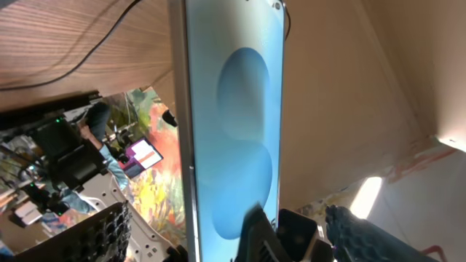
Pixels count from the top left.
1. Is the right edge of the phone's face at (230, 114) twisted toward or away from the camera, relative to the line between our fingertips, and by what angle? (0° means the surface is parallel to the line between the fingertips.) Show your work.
Normal (right, down, forward): x=0.74, y=0.16, z=-0.66
Line between the fingertips: x=1.00, y=0.01, z=0.00
Result: 48° away from the camera
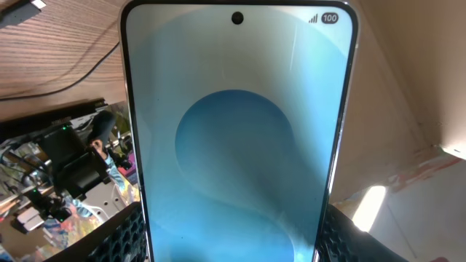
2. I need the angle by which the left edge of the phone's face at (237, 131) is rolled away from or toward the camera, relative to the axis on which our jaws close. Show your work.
Normal (right, down, forward): x=-0.02, y=0.32, z=-0.95
Line between the fingertips: x=1.00, y=0.01, z=0.00
Result: 1° away from the camera
